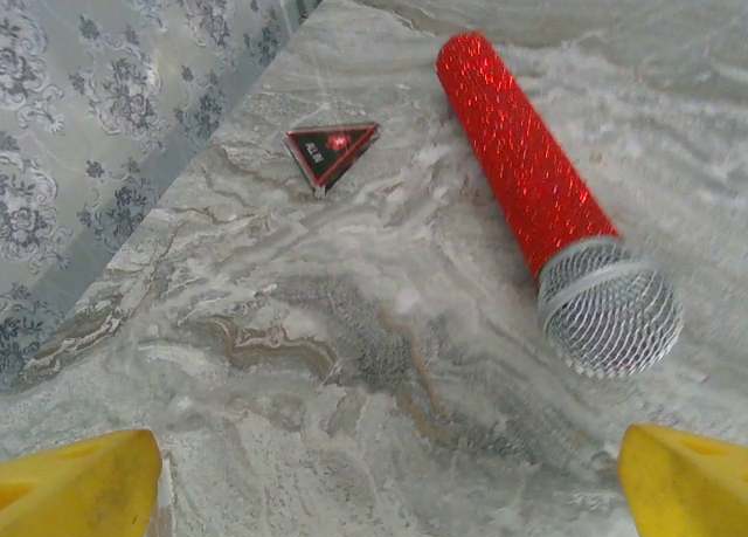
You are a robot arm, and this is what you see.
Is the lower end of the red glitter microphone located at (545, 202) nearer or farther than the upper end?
Nearer
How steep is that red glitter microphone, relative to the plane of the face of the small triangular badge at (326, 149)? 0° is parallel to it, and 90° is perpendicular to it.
4 degrees
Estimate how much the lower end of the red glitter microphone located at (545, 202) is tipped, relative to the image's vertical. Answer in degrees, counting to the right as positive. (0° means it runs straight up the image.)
29
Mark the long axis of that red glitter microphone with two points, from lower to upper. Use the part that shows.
(637, 370) and (453, 36)
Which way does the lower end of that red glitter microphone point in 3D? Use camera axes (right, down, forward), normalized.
x=0.13, y=0.75, z=-0.65
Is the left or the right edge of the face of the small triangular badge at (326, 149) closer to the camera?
Right
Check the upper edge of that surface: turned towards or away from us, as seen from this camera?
Away
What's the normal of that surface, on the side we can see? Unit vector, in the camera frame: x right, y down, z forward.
x=-0.12, y=-0.58, z=-0.80
